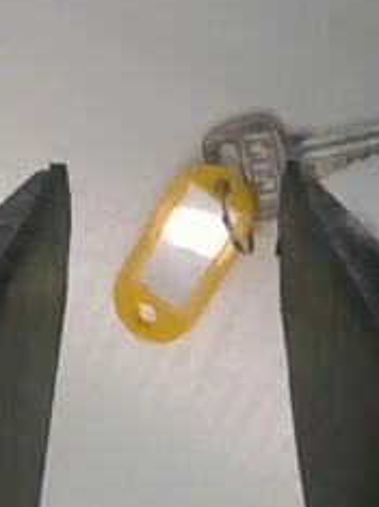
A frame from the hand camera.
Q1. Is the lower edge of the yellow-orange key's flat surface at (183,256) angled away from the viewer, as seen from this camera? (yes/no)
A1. Yes

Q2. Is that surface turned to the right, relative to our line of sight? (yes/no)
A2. No

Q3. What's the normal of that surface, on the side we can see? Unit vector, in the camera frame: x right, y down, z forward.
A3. (-0.29, 0.22, -0.93)

